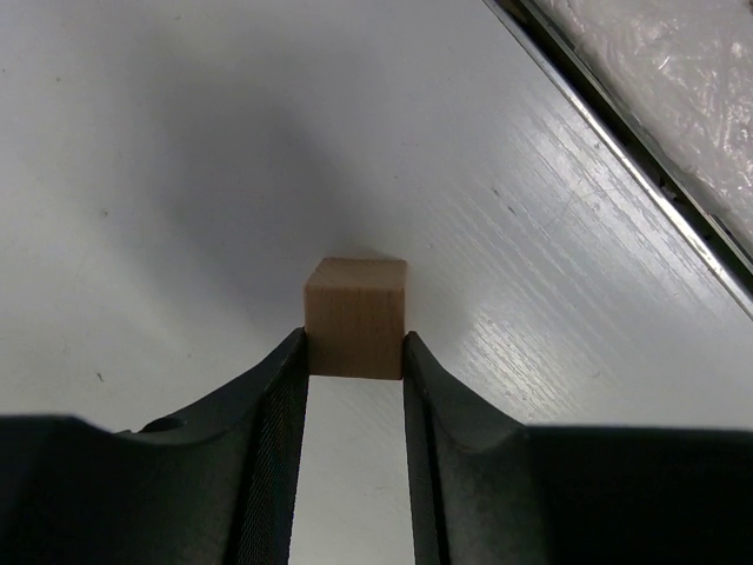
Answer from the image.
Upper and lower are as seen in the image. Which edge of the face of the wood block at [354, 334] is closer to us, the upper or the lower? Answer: Upper
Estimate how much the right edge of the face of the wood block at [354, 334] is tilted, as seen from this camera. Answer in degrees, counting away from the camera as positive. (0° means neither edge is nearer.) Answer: -7
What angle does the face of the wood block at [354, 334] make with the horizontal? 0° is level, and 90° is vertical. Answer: 4°
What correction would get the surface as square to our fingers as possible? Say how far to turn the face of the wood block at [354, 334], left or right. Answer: Turn it right by 5°
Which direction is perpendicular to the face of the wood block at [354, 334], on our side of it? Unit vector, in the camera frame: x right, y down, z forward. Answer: [-0.08, 0.25, -0.97]
